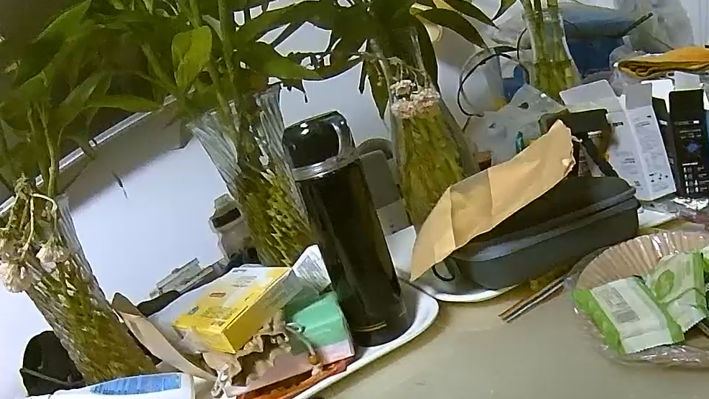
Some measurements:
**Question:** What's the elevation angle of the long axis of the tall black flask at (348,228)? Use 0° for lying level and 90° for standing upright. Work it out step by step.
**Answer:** Ends: lower (391,340); upper (307,118)
Axis, upper to lower (right, down, forward): x=0.34, y=0.92, z=0.21
Up: x=-0.34, y=-0.92, z=-0.22
Result: 89 deg

